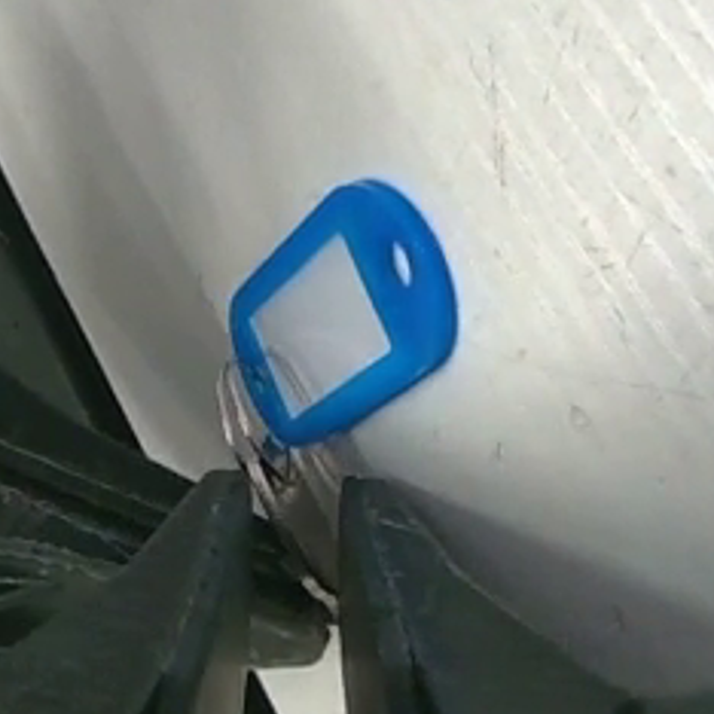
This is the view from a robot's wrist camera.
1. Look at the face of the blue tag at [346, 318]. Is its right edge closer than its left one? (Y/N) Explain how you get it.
Normal (right, down, forward): (-0.82, 0.28, -0.50)
Result: Y
